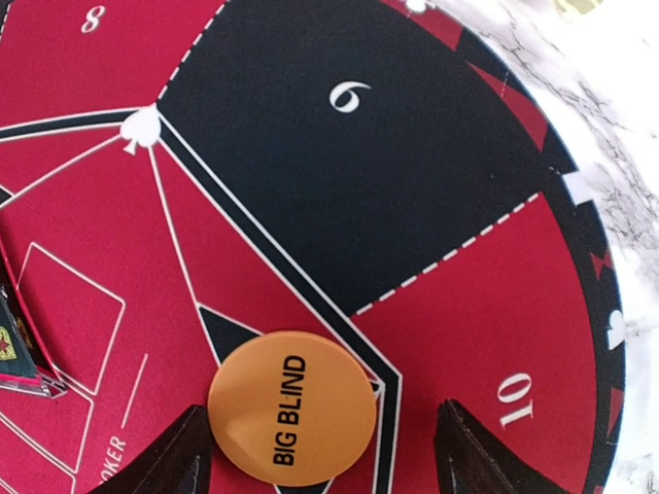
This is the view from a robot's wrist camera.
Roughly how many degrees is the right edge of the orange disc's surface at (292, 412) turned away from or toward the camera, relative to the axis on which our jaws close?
away from the camera by 2°
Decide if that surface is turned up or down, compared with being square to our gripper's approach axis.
up
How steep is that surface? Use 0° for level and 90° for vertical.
2°
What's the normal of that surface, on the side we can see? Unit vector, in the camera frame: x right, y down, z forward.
[0.06, -0.11, -0.99]
